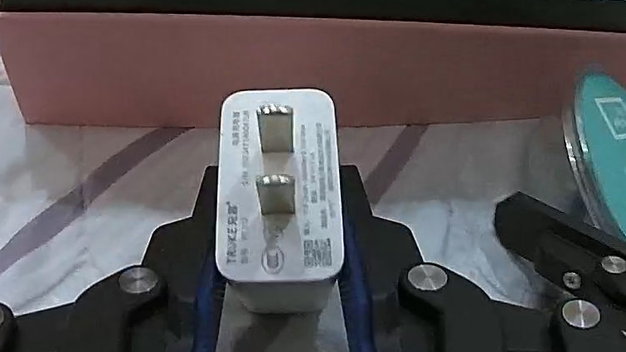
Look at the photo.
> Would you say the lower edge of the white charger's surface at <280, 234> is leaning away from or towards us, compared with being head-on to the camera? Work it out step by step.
Normal (right, down, forward): x=0.01, y=-0.36, z=-0.93
Result: Towards
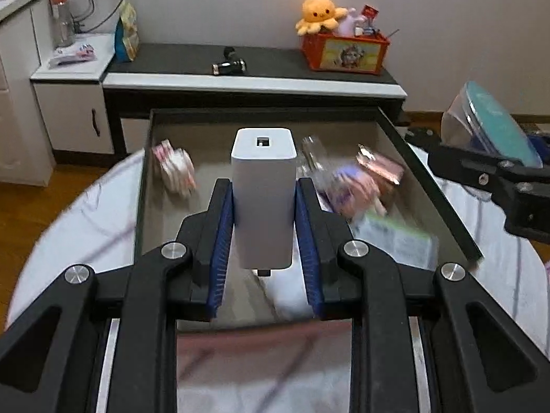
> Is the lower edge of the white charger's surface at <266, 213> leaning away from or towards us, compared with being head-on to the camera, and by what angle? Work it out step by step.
Normal (right, down, forward): x=0.05, y=0.55, z=-0.83
Result: Away by 35 degrees
